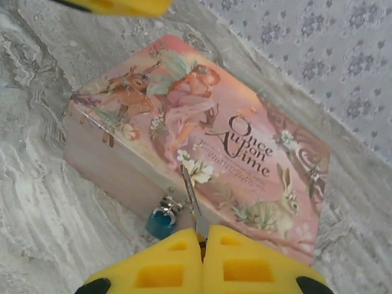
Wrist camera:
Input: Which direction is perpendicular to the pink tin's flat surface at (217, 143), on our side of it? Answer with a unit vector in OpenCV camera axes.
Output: x=0.41, y=-0.56, z=-0.72
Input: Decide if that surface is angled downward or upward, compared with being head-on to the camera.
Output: Up.
